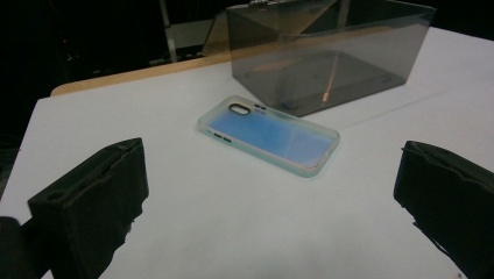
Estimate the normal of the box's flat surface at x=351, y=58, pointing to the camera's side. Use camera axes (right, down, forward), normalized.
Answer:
[0.45, 0.55, -0.71]
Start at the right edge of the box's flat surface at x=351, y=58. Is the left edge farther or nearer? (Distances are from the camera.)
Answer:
nearer
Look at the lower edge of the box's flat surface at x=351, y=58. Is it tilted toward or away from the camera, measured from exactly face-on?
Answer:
away from the camera
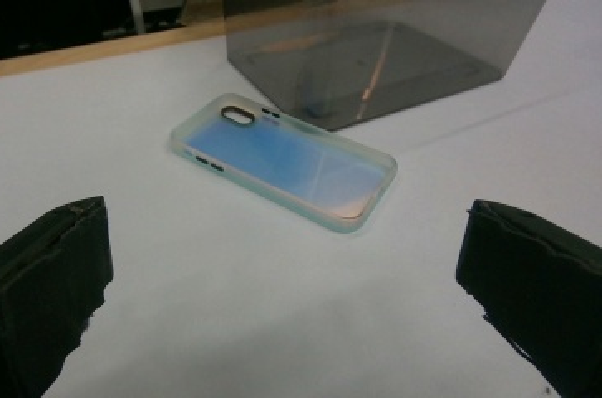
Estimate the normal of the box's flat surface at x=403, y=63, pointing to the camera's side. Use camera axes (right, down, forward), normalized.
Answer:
[0.52, 0.65, -0.56]
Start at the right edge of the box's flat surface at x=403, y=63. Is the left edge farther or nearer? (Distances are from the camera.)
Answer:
nearer
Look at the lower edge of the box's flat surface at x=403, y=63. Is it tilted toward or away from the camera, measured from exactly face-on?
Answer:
away from the camera
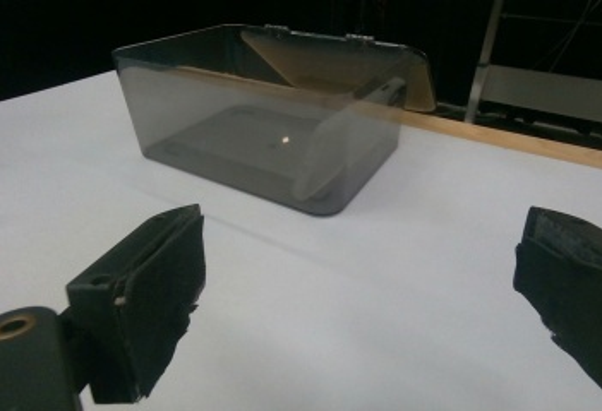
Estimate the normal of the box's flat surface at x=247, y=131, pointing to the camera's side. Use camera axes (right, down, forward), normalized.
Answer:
[-0.50, 0.52, -0.69]
